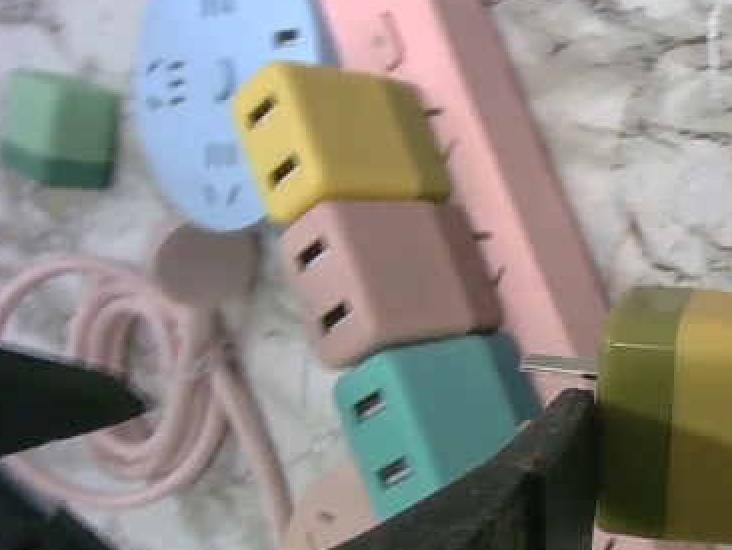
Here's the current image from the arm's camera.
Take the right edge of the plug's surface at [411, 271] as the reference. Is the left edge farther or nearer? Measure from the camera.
Nearer.
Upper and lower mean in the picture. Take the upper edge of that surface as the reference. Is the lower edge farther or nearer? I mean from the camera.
Nearer.
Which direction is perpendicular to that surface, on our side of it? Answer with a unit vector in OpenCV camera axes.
[0.50, -0.42, -0.76]
